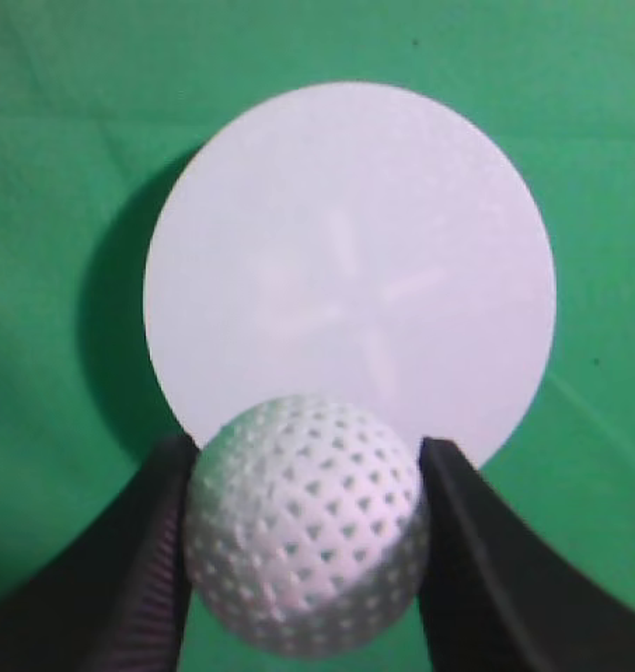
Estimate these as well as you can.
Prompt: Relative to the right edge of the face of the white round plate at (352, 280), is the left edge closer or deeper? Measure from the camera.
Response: Closer

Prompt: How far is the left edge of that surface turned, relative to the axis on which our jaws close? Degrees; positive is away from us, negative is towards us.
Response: -6

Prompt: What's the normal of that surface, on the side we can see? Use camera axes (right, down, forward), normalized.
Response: [0.12, 0.06, -0.99]

